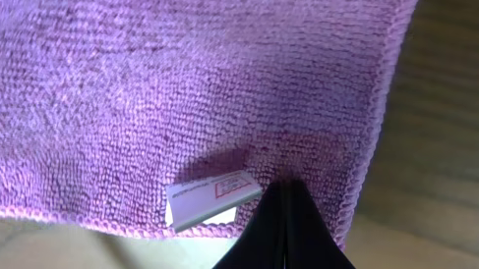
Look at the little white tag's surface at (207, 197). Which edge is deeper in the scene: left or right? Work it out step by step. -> Normal (right, down, forward): [-0.26, -0.48, -0.84]
Result: left
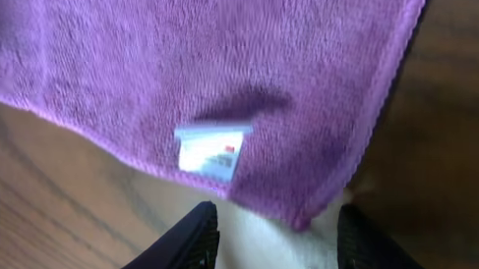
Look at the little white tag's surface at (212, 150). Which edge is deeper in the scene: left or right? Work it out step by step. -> Normal (right, down, forward): [-0.41, 0.12, -0.90]
Result: left
